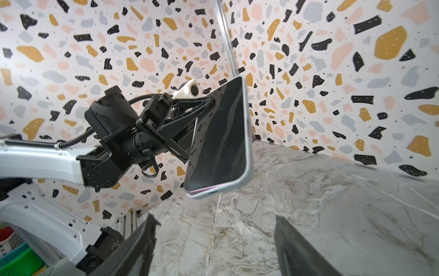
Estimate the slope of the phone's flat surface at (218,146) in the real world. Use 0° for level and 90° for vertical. 29 degrees
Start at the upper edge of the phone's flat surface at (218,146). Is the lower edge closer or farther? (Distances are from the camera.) closer
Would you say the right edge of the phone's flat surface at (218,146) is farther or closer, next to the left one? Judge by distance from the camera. closer
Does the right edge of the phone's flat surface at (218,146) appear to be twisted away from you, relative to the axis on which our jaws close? no
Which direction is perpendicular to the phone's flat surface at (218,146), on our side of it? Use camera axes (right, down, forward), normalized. (-0.58, -0.56, -0.59)
